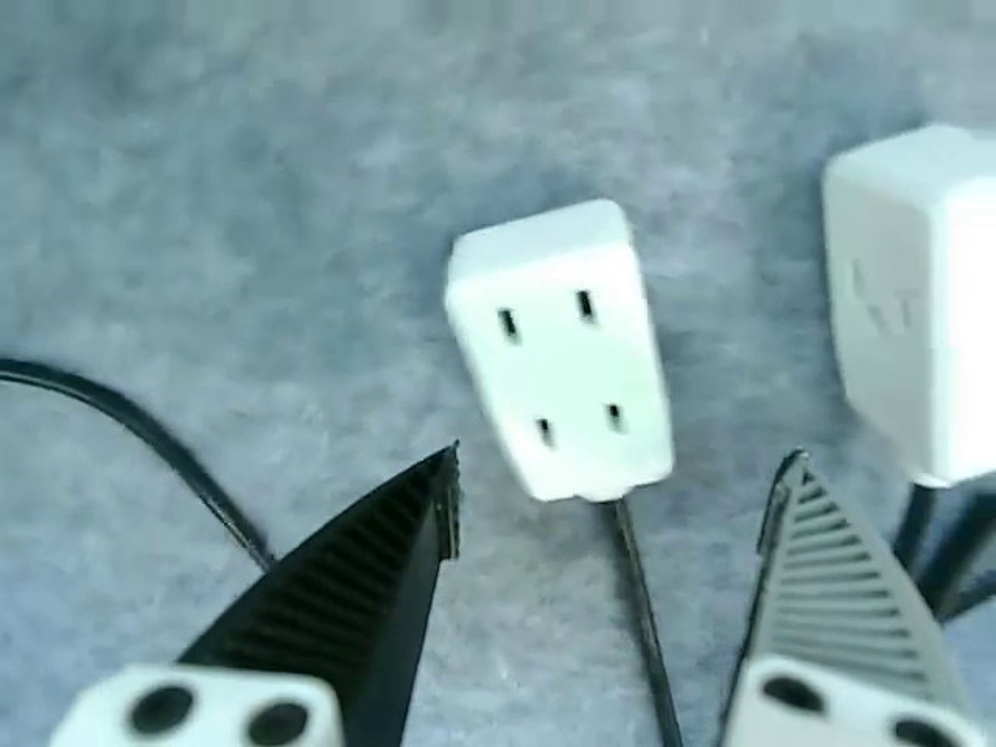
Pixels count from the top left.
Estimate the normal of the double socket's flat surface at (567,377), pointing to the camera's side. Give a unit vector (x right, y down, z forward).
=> (-0.04, 0.55, -0.84)
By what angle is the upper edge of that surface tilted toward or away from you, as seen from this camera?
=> Toward me by 34°.
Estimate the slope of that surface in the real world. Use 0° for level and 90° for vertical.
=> 3°.
